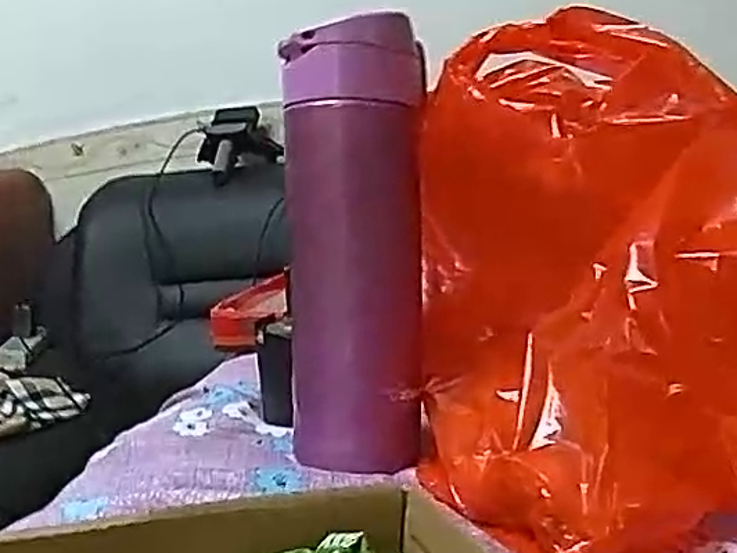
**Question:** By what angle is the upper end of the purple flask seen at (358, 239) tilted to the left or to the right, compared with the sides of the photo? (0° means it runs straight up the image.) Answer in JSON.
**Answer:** {"direction": "left", "degrees": 1}

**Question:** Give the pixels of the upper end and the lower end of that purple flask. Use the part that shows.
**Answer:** (351, 11) and (356, 471)

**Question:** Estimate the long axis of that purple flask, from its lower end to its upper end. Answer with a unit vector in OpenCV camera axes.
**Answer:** [0.02, -1.00, -0.02]

